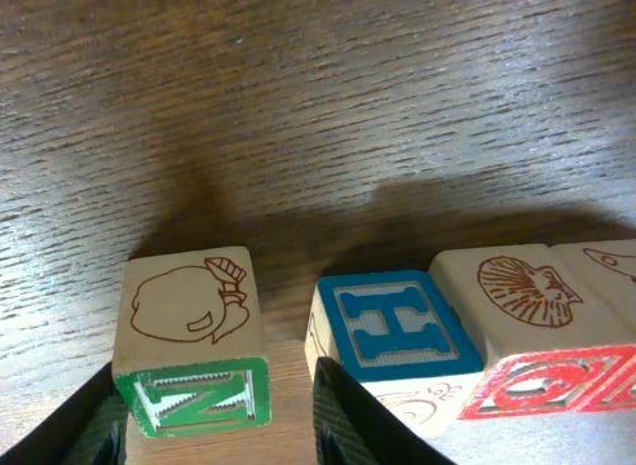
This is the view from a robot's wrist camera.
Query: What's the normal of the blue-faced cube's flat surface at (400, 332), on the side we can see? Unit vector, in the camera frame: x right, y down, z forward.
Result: x=0.11, y=-0.72, z=-0.69
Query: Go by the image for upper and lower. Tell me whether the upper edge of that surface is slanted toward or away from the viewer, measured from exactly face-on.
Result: Away.
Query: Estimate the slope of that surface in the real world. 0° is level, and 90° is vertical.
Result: 87 degrees.
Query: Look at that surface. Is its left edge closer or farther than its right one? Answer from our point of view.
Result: Closer.
